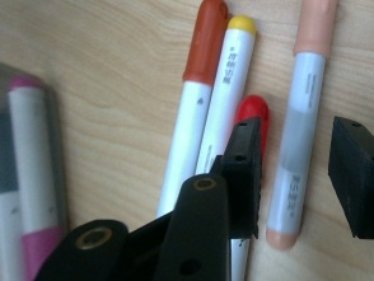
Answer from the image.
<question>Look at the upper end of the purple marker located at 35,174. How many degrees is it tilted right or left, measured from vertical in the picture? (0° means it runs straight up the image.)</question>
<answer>left by 6 degrees</answer>
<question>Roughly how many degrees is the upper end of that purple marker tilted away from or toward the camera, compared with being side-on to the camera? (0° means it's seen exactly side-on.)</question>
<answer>away by 8 degrees</answer>
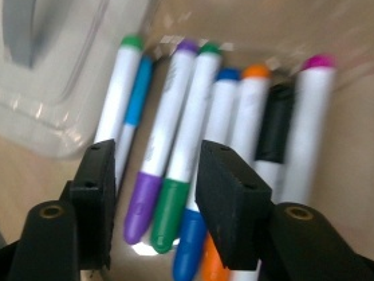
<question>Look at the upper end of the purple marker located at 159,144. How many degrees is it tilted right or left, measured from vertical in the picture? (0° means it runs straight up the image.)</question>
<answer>right by 16 degrees</answer>
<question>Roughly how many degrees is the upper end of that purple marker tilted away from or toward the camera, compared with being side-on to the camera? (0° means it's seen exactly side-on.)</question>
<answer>away by 2 degrees</answer>
